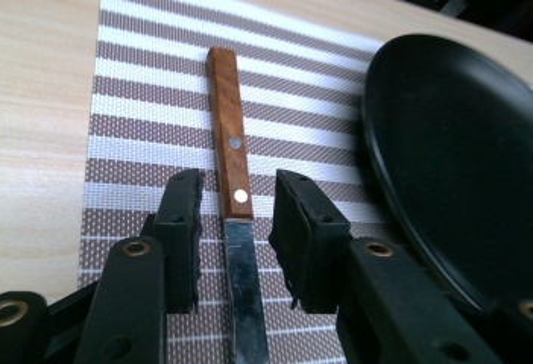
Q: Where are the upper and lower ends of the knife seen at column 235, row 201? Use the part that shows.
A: column 219, row 48 and column 252, row 363
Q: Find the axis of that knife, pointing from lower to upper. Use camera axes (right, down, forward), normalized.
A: (-0.13, -0.92, 0.36)
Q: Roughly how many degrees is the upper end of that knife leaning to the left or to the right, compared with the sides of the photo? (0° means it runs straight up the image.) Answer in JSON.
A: {"direction": "left", "degrees": 6}
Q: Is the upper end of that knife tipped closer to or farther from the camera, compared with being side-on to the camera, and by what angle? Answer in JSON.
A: {"direction": "farther", "degrees": 23}
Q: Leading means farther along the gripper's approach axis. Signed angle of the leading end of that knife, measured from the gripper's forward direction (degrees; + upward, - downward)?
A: 50
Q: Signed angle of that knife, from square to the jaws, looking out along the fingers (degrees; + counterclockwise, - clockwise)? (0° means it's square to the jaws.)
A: 5
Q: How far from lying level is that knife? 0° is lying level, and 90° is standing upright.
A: 1 degree.
